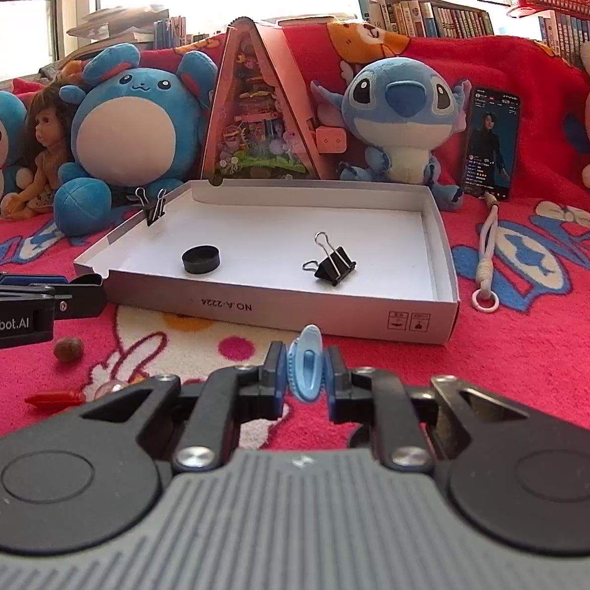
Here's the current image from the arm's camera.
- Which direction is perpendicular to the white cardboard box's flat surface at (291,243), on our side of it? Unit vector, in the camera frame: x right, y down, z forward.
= (-0.05, -0.81, -0.59)
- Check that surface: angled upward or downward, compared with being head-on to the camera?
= up
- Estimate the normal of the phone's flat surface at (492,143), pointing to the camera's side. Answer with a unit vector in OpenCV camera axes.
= (-0.36, 0.28, -0.89)
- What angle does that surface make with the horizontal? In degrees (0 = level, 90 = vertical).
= 72°
